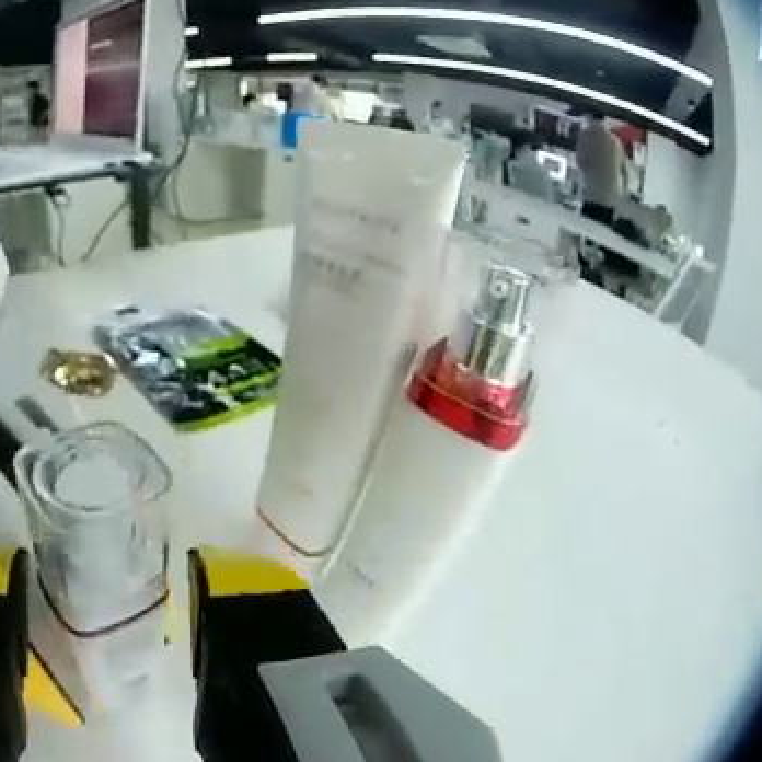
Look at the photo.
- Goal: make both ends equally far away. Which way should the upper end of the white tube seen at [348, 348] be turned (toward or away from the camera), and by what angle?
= Turn it away from the camera by 28 deg.
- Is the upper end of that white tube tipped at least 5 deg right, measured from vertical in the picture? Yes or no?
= Yes.
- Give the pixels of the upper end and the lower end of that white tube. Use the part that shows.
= [382, 124] and [277, 563]
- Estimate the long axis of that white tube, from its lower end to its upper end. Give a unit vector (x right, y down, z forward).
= [0.27, -0.87, -0.42]
